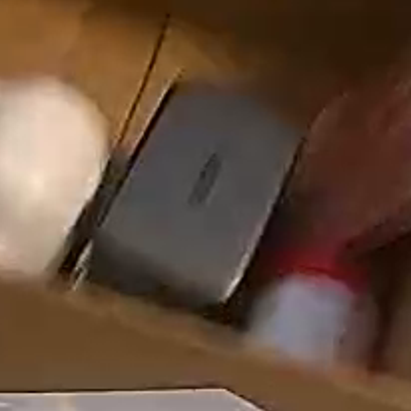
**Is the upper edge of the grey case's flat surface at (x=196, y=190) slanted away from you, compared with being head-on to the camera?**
yes

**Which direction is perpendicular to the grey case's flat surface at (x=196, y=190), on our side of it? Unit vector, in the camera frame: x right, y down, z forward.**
(0.20, -0.54, -0.82)

